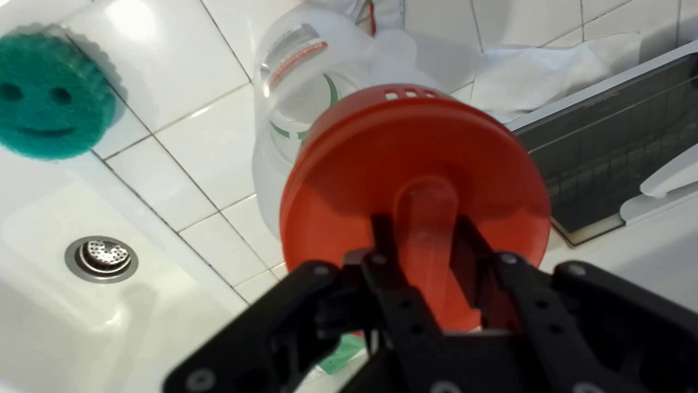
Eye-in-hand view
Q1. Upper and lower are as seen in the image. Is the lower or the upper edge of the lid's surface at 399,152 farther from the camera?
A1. Lower

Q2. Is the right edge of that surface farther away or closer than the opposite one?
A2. Farther away

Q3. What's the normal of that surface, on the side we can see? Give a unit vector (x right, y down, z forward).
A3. [0.08, 0.40, -0.91]

